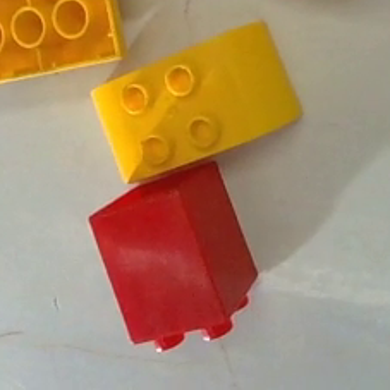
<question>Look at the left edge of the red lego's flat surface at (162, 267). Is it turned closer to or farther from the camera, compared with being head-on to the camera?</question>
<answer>farther from the camera</answer>
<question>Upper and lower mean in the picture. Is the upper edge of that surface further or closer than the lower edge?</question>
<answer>closer</answer>
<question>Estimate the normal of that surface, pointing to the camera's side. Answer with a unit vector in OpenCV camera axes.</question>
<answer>(-0.36, 0.28, -0.89)</answer>
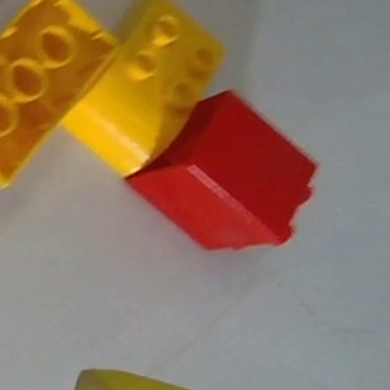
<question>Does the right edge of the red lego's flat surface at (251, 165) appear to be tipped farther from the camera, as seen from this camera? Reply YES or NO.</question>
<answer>YES</answer>
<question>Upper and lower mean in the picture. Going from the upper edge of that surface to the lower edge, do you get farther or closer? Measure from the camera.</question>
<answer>closer</answer>
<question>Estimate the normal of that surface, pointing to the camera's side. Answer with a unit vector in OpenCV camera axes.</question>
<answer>(0.62, -0.17, -0.77)</answer>
